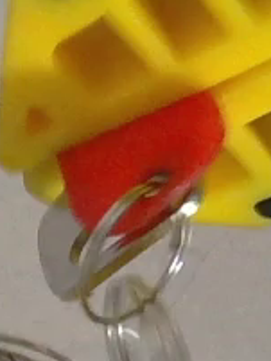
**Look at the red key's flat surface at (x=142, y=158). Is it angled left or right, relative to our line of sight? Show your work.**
Normal (right, down, forward): (-0.57, -0.30, -0.76)
Result: left

